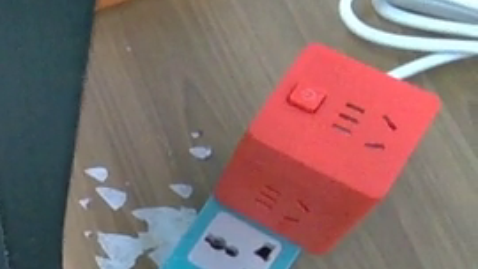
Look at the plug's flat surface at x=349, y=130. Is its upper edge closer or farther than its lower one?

farther

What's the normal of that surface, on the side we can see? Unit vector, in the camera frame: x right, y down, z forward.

x=0.26, y=-0.51, z=-0.82

